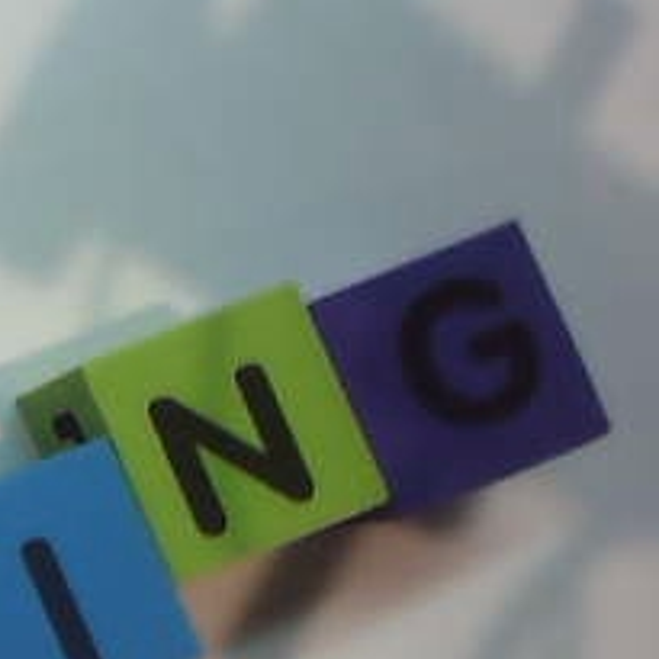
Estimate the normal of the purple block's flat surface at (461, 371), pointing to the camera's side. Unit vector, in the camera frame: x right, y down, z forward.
x=0.44, y=-0.17, z=-0.88
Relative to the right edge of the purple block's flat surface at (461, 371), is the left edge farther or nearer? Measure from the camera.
Nearer.
